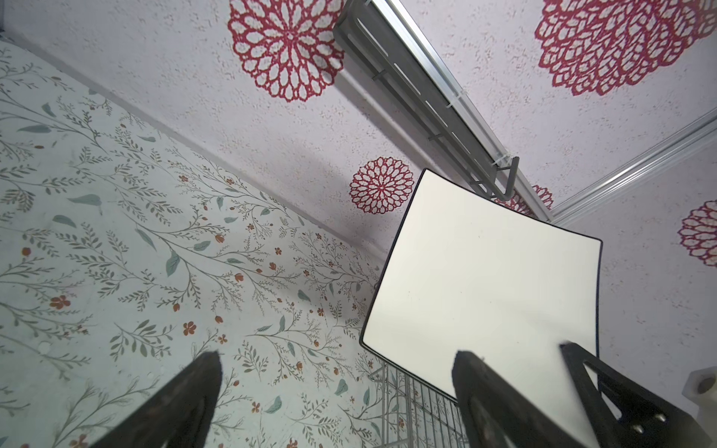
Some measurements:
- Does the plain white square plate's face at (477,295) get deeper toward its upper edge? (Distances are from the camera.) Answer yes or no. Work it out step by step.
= Normal (right, down, forward): (0.14, -0.41, -0.90)
Result: yes
